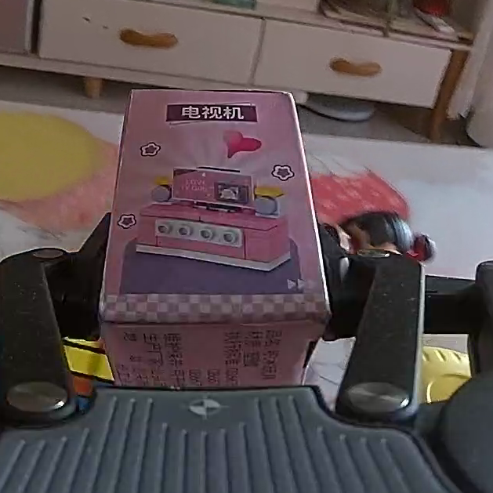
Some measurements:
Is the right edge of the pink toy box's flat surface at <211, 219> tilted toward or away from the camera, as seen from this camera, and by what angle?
0 deg
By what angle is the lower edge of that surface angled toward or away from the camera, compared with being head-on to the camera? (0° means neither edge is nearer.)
toward the camera by 35 deg
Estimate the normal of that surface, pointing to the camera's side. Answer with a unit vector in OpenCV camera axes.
[0.04, -0.54, -0.84]
